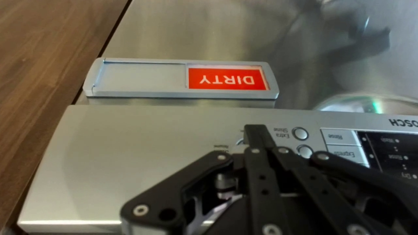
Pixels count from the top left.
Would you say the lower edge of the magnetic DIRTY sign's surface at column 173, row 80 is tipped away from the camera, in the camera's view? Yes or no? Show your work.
Normal (right, down, forward): x=0.09, y=-0.69, z=-0.72
Result: No

